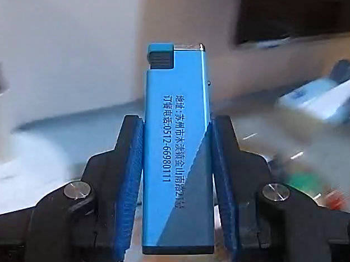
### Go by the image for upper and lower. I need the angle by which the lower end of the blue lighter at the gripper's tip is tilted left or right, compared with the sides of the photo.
Right by 1°.

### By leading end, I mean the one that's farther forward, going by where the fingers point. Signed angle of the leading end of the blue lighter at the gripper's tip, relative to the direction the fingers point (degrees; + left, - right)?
1

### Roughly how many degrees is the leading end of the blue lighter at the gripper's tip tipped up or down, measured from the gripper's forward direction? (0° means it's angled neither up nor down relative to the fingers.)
Up by 37°.

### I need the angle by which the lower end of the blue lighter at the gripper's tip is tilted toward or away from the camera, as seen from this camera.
Toward by 21°.

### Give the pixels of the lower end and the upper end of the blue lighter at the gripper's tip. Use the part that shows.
[178, 255] and [175, 42]

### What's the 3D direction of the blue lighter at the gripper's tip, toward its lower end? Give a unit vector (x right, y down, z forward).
[0.01, 0.93, -0.38]

